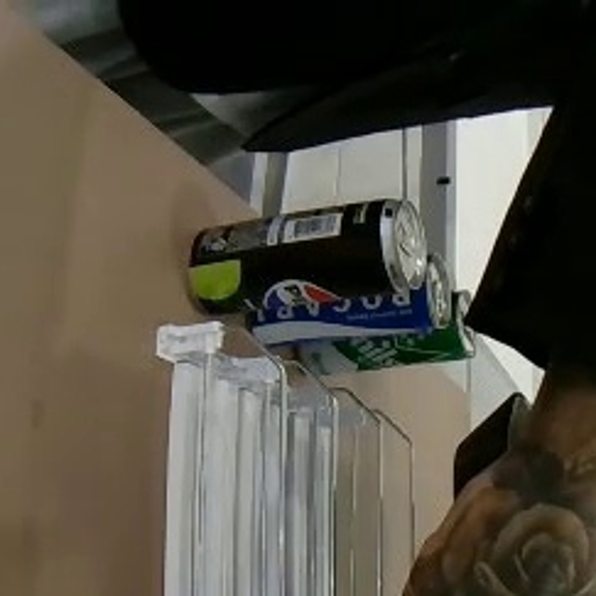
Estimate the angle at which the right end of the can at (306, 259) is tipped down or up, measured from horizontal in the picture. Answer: Up by 11 degrees
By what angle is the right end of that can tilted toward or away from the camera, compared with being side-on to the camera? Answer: Toward by 23 degrees
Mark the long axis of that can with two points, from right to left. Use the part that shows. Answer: (425, 237) and (189, 284)
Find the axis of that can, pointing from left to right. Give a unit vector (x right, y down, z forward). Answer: (0.90, -0.16, -0.40)
